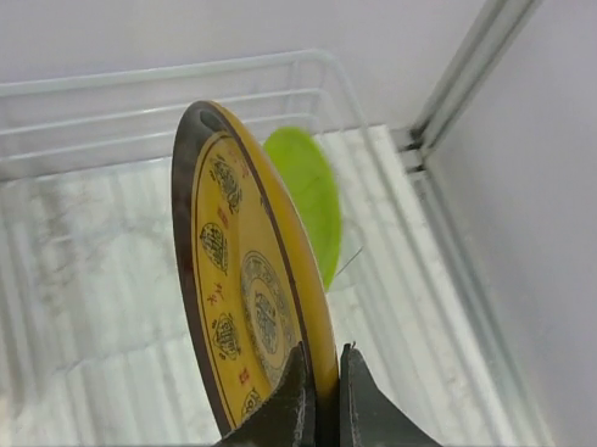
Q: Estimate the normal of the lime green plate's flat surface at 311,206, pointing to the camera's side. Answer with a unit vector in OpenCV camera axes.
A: (-0.87, -0.08, -0.49)
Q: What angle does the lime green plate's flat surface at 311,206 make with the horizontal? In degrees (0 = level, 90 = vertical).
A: 71 deg
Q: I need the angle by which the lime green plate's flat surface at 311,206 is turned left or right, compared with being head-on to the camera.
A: Left by 59 deg
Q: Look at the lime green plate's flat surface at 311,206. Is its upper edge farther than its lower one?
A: Yes
